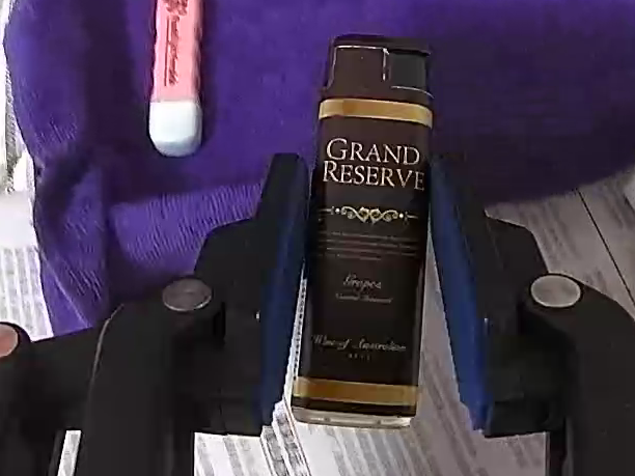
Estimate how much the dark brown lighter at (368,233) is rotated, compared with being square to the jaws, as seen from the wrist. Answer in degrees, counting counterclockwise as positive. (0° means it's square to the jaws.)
-4
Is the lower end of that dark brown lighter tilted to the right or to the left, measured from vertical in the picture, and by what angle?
3 degrees to the left
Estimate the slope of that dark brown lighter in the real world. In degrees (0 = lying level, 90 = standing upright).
12 degrees
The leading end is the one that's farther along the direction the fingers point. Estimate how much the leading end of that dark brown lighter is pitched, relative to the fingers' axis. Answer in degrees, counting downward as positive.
-48
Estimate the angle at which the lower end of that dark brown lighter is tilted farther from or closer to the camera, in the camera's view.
8 degrees closer to the camera
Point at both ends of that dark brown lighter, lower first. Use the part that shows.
(359,426) and (377,38)
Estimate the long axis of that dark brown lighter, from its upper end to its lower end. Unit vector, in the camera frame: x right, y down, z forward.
(-0.07, 0.99, -0.11)
